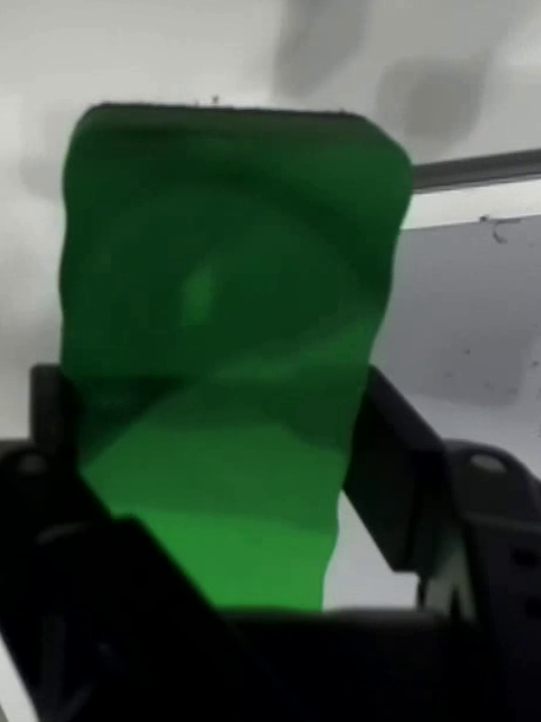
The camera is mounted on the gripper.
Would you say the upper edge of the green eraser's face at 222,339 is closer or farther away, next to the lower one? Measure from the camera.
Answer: closer
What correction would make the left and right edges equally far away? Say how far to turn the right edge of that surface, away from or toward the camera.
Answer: turn it 6° toward the camera
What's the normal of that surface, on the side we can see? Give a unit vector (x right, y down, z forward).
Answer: [0.14, 0.33, -0.93]
